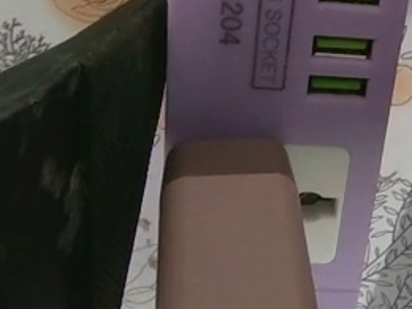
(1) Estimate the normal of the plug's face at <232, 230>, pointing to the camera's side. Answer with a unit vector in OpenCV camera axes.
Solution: [-0.04, -0.68, -0.73]
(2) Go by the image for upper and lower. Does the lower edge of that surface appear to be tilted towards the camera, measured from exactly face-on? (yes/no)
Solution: yes
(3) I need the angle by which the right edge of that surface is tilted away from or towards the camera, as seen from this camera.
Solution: 1° towards
